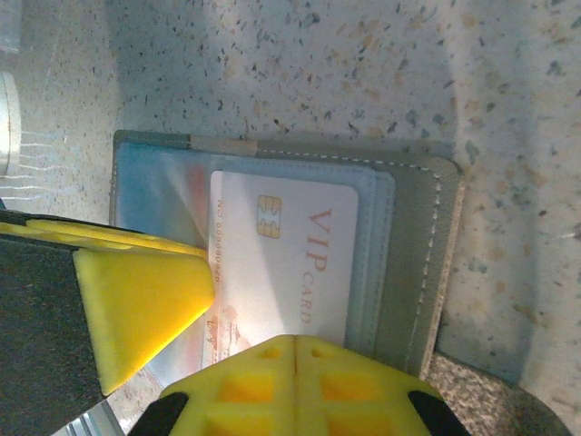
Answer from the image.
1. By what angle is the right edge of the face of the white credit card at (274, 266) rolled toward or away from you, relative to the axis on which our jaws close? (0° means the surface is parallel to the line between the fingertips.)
toward by 40 deg
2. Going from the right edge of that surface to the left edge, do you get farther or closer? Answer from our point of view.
farther
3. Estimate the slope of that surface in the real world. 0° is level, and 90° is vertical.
2 deg
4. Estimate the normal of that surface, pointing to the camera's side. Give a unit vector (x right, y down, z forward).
x=-0.66, y=0.06, z=-0.75
